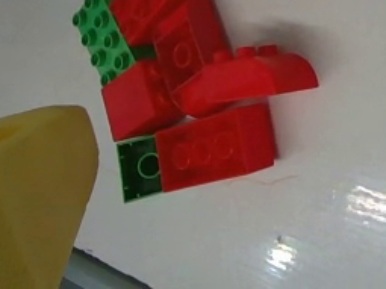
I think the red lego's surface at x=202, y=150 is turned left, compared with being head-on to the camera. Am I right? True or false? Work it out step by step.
Normal (right, down, forward): (-0.72, 0.18, -0.66)
Result: True
